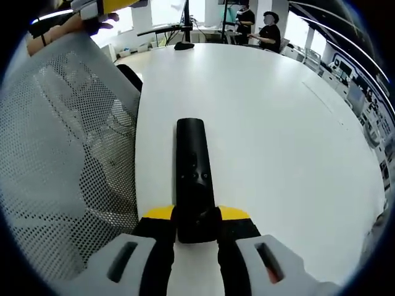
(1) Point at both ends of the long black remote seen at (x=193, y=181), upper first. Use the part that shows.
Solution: (x=190, y=118) and (x=197, y=242)
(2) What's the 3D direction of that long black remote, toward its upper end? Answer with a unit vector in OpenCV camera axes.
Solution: (-0.07, -0.85, 0.52)
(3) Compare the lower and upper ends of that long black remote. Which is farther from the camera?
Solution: upper
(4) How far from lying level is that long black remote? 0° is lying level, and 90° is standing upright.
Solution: 2°
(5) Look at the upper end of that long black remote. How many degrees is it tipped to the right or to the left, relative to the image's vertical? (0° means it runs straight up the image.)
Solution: left by 3°
